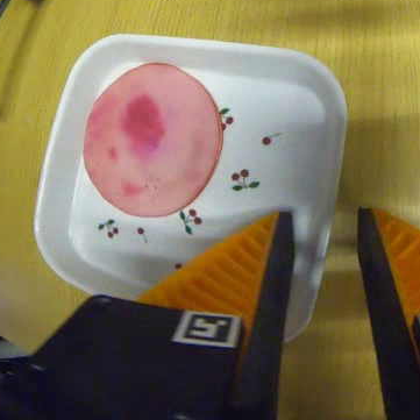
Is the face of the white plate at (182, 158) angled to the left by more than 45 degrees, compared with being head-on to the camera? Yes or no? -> no
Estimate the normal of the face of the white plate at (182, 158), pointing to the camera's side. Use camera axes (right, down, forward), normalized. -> (-0.35, 0.09, -0.93)
